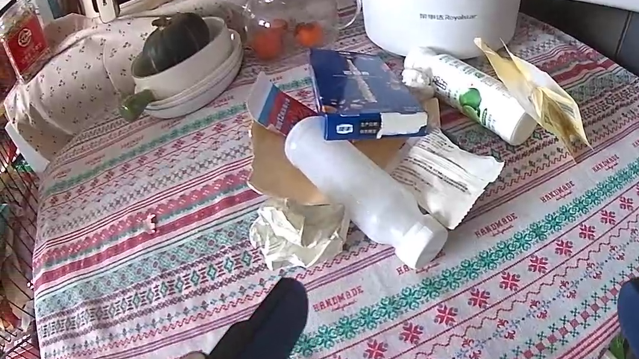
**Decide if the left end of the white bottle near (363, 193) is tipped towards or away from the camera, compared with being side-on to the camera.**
away

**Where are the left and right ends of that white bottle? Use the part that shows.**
(292, 128) and (436, 255)

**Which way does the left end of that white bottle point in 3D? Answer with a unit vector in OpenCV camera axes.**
x=-0.60, y=-0.56, z=0.57

